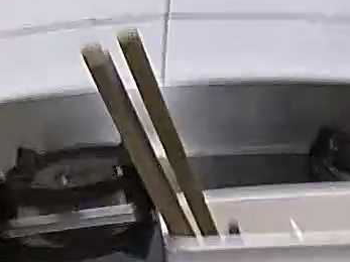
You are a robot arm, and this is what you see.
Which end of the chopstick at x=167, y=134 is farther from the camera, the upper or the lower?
Lower

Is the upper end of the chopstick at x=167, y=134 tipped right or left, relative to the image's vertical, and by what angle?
23 degrees left

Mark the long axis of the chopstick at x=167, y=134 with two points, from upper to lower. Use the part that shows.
x=126, y=32 and x=212, y=237

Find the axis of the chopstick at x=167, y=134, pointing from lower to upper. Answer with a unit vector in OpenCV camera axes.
[-0.34, -0.79, -0.51]

